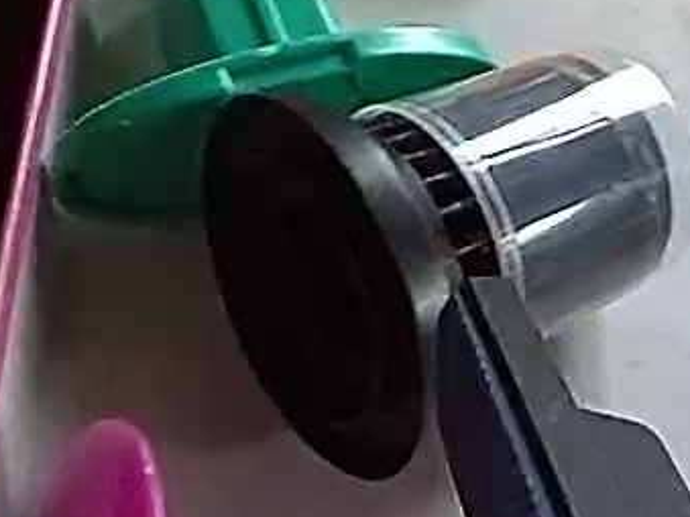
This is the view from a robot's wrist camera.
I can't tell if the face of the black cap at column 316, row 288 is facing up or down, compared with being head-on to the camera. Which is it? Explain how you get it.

Normal (right, down, forward): x=-0.76, y=0.32, z=-0.56
Result: down

